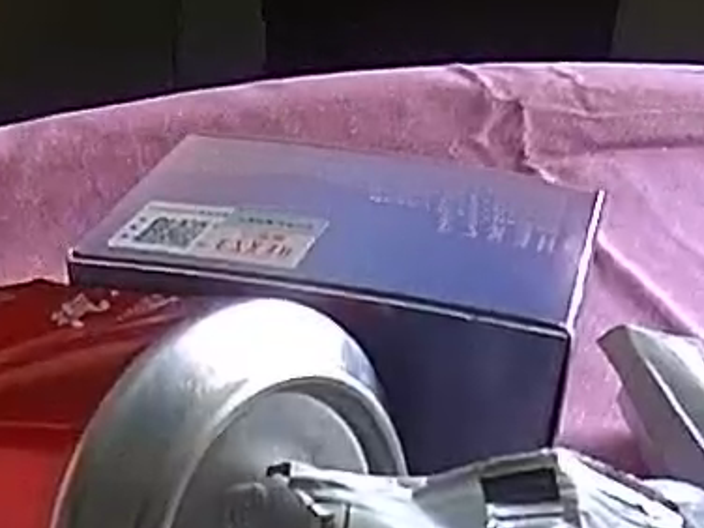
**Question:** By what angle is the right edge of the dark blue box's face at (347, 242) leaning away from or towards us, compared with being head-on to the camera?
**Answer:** 5° away from us

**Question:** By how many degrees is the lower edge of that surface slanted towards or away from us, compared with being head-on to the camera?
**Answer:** 62° towards us

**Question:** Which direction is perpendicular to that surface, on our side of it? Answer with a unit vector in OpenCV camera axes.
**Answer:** (0.04, -0.87, -0.48)

